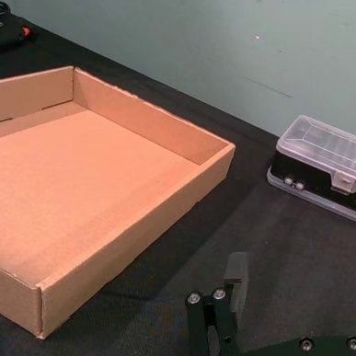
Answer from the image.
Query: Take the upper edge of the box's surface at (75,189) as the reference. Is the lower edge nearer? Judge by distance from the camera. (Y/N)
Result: Y
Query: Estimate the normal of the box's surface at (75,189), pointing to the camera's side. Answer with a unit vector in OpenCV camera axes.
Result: x=0.15, y=-0.79, z=-0.60
